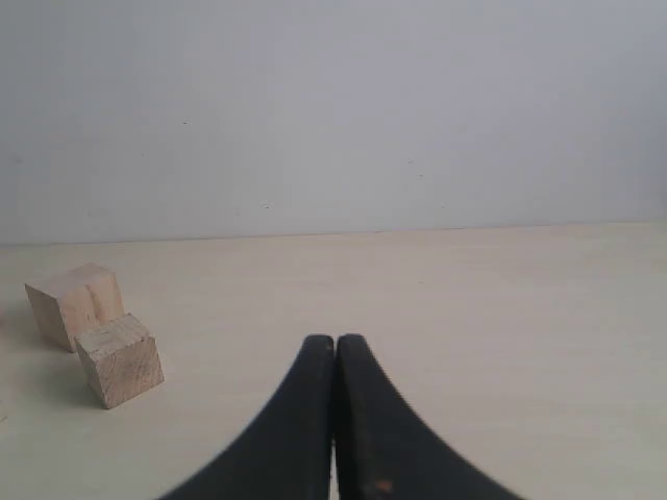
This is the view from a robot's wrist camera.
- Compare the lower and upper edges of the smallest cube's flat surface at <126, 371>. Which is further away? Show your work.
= Normal (right, down, forward): x=0.72, y=0.30, z=-0.62
Result: The lower edge
